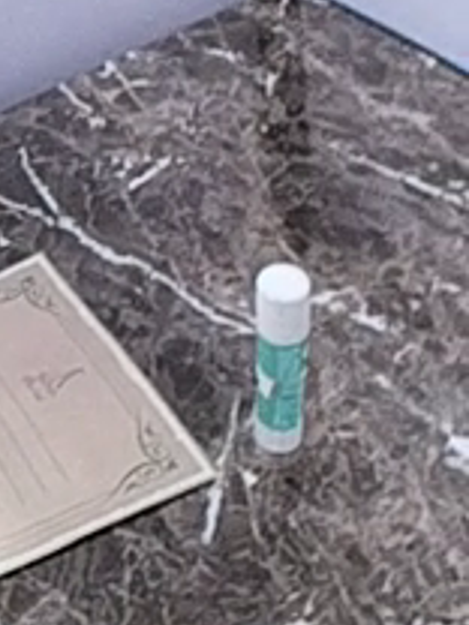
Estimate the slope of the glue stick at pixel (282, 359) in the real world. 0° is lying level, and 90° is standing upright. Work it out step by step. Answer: Ends: lower (278, 453); upper (283, 265)
Axis, upper to lower (right, down, forward): [0.01, 0.77, 0.63]
Up: [0.00, -0.75, -0.66]
Result: 88°
